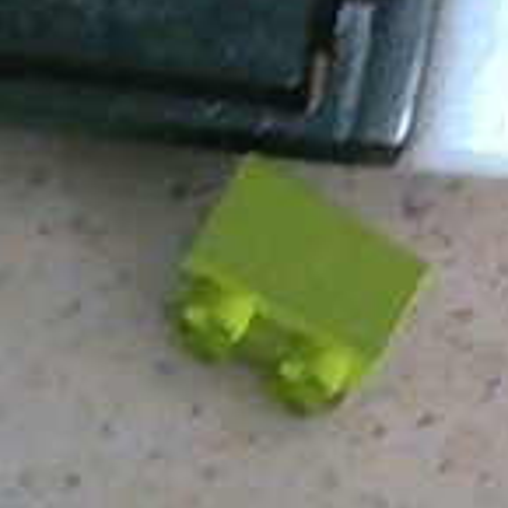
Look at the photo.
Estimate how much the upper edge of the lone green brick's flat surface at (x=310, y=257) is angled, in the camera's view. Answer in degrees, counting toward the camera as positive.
-18

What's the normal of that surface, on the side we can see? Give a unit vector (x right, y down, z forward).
(0.14, -0.31, -0.94)

